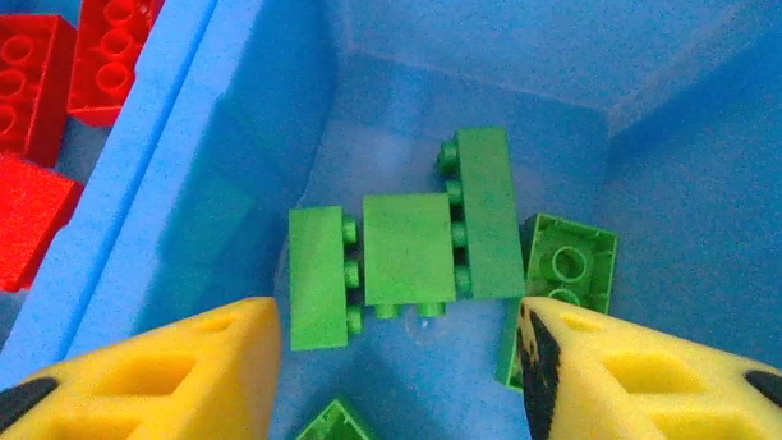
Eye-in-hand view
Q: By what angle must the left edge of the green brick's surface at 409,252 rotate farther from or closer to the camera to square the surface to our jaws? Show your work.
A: Normal (right, down, forward): x=0.02, y=-0.17, z=-0.99
Line between the fingertips: x=1.00, y=-0.01, z=-0.01
Result: turn it farther from the camera by 2°
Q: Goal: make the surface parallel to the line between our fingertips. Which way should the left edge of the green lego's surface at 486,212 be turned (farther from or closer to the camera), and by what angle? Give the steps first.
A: Normal (right, down, forward): x=0.01, y=-0.19, z=-0.98
Line between the fingertips: x=1.00, y=-0.01, z=-0.01
Result: turn it farther from the camera by 2°
